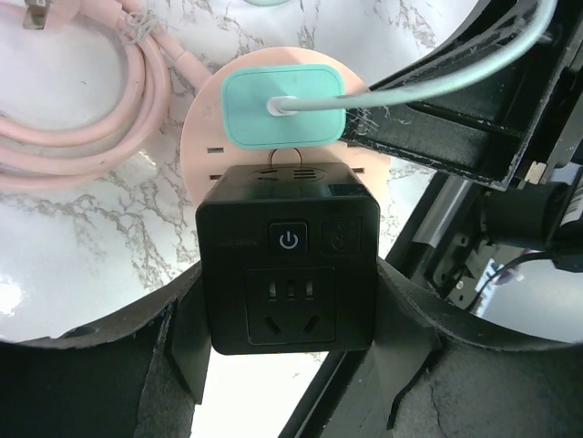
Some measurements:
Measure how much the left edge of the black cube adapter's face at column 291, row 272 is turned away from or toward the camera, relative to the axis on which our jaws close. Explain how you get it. Normal (right, down, forward): (0.02, 0.23, -0.97)
Line between the fingertips: (1.00, -0.01, -0.02)
Result: 2 degrees toward the camera
